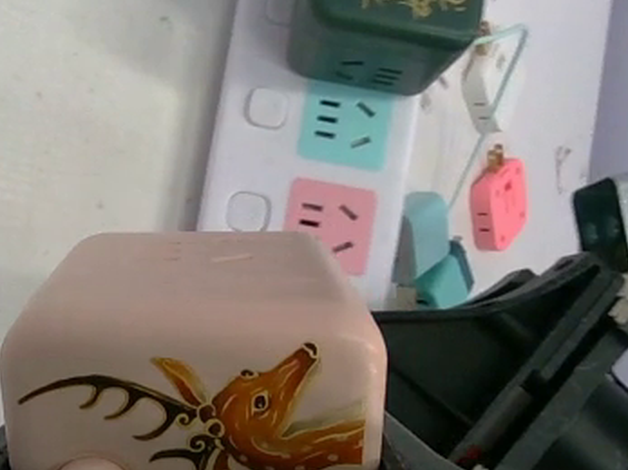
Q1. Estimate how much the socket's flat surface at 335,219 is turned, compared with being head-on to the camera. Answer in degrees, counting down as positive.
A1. -2

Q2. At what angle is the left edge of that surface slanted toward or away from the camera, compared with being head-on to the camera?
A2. 4° toward

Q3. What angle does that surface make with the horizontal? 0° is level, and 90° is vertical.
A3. 52°

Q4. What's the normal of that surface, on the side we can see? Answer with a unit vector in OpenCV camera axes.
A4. [0.05, -0.01, -1.00]

